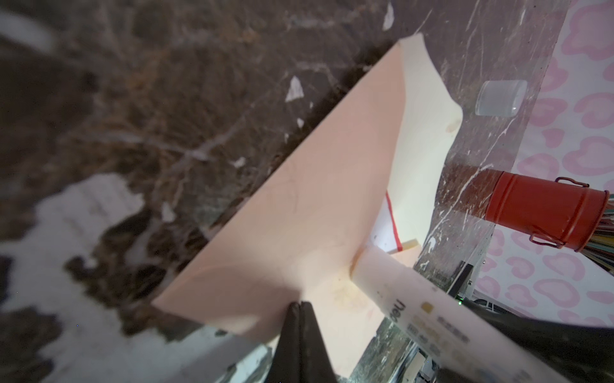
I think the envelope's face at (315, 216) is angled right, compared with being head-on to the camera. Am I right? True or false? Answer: true
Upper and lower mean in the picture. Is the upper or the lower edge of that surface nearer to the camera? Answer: the upper edge
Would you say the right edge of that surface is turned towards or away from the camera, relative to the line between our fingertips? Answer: away from the camera
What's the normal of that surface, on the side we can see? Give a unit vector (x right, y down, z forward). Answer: x=0.64, y=0.30, z=-0.70
